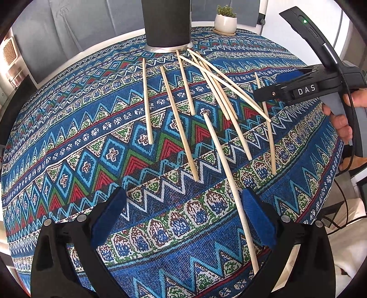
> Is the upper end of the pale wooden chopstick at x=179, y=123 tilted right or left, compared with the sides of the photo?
left
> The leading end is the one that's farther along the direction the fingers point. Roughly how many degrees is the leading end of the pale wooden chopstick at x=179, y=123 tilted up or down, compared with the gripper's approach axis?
up by 46°
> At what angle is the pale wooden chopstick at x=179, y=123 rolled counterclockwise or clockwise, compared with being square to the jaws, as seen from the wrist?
counterclockwise by 20°
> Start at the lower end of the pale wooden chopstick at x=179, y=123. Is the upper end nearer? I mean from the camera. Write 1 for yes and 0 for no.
0
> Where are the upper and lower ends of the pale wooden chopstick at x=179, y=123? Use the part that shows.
x=160, y=66 and x=197, y=181
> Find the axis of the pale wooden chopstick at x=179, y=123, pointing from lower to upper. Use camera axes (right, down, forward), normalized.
(-0.25, -0.85, 0.47)
